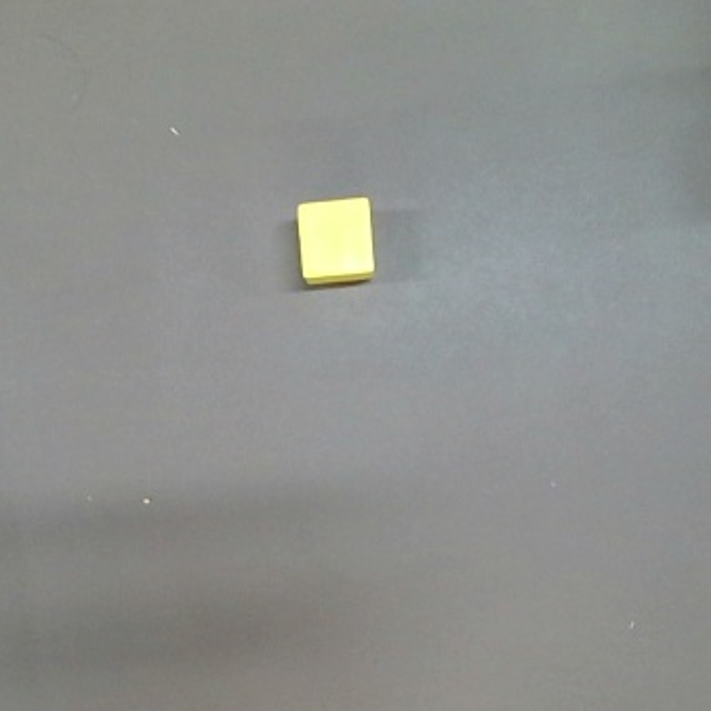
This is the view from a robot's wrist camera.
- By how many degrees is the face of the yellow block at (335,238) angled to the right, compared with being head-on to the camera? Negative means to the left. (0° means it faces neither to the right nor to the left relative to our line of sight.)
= -4
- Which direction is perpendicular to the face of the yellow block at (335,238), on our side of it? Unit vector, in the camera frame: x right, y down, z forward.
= x=-0.04, y=0.00, z=-1.00
